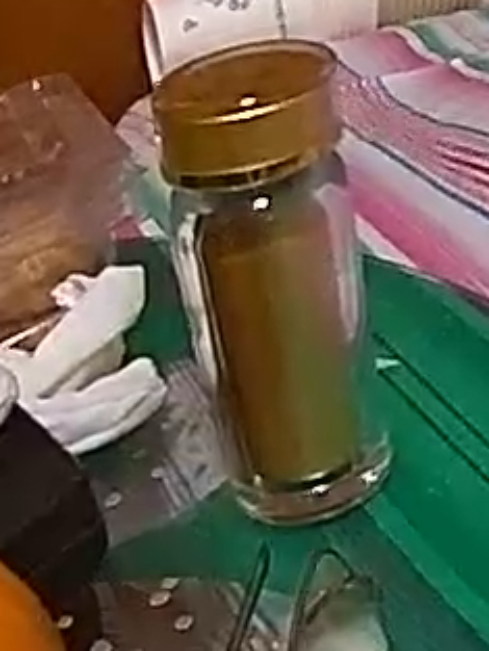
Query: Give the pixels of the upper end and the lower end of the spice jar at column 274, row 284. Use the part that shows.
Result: column 246, row 47 and column 323, row 517
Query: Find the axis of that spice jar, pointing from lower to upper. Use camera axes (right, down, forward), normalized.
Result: [-0.20, -0.87, -0.45]
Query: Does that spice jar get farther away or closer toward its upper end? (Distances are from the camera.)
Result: closer
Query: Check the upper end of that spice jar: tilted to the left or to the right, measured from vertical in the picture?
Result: left
